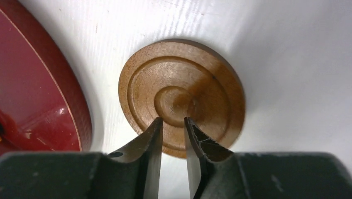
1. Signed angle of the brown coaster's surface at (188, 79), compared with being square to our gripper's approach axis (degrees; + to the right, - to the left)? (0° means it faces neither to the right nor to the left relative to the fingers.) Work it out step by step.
Normal (right, down, forward): x=-0.35, y=0.47, z=-0.81
Fingers: x=0.00, y=-0.77, z=0.63
Result: -22
